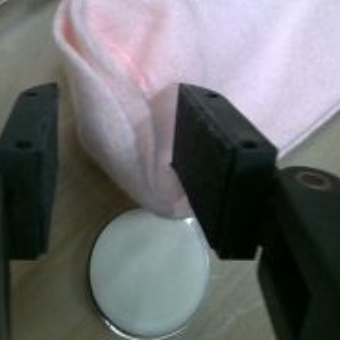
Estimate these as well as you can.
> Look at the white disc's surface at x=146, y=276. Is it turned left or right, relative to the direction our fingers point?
right
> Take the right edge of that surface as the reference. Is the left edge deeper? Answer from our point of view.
no
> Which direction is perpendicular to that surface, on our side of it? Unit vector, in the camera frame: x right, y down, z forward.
[0.34, -0.08, -0.94]
